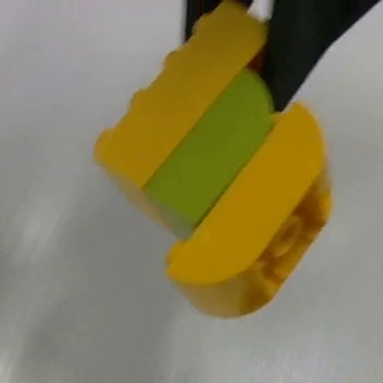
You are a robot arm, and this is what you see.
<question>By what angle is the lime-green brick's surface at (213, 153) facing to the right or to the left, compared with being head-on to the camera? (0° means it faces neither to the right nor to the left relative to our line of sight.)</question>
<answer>to the left by 16 deg</answer>
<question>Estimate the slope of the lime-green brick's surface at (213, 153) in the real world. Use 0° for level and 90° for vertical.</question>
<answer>37 deg</answer>
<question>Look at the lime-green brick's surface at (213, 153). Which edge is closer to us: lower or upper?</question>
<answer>the lower edge</answer>
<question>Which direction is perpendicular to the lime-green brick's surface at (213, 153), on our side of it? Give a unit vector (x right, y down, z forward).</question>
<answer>(-0.26, -0.48, -0.83)</answer>
